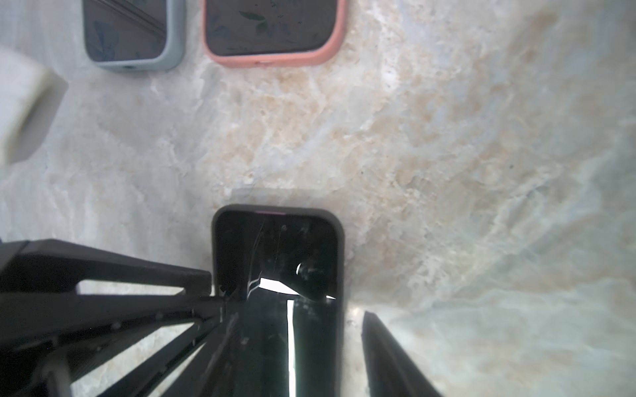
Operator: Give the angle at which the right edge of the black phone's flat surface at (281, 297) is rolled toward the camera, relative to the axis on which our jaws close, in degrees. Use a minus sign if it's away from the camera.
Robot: 18
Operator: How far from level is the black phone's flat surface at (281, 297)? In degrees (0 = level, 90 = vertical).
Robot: 2 deg.
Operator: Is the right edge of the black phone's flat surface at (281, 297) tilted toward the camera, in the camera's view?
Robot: Yes.
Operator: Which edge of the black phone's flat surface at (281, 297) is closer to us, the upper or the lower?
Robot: Upper.
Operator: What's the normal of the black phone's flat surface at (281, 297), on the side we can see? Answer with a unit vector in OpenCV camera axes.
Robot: x=-0.23, y=0.15, z=-0.96
